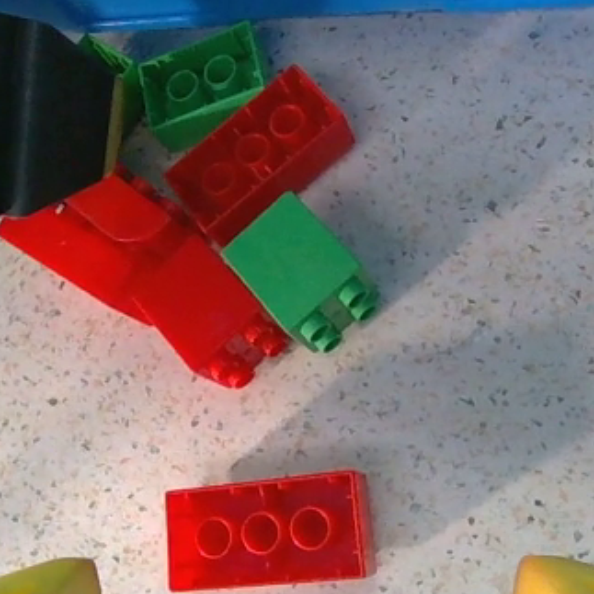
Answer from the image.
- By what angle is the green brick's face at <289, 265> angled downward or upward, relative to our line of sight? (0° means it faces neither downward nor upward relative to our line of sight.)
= Up by 20 degrees.
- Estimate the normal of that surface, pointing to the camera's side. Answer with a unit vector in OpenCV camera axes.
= x=-0.29, y=-0.29, z=-0.91
